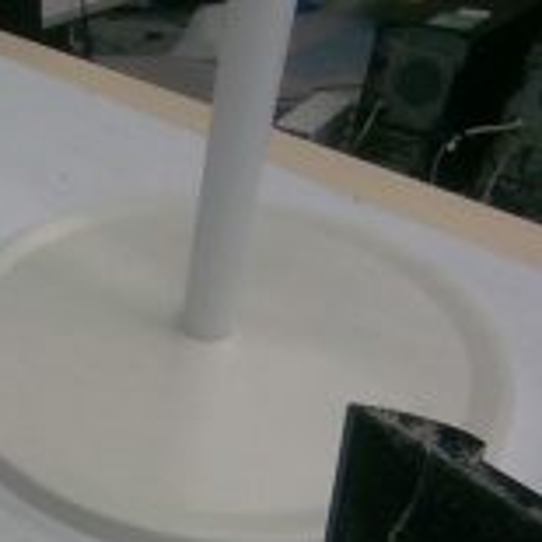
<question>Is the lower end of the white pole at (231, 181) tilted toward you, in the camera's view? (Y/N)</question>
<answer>N</answer>
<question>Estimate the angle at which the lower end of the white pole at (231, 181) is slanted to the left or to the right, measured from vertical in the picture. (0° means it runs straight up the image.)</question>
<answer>left by 9°</answer>
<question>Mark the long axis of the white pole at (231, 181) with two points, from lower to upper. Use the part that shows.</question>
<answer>(205, 340) and (260, 1)</answer>
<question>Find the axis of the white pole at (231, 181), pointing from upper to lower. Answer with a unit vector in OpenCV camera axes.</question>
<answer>(-0.15, 0.84, 0.52)</answer>
